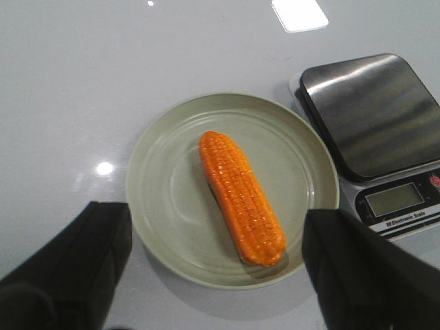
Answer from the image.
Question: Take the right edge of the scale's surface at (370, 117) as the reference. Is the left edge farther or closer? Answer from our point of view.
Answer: Closer.

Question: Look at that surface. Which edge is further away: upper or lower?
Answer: Upper.

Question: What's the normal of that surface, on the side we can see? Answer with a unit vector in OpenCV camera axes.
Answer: [0.09, -0.45, -0.89]

